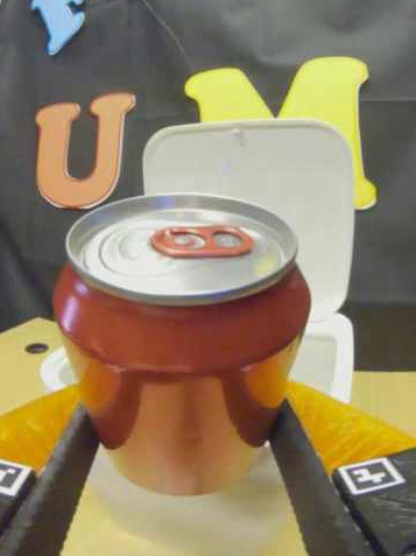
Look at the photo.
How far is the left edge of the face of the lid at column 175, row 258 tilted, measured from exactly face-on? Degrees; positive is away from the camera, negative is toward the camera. -1
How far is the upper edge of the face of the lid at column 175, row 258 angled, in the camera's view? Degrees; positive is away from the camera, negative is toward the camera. 54
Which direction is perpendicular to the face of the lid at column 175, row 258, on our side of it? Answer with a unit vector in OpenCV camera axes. (0.06, -0.77, -0.63)
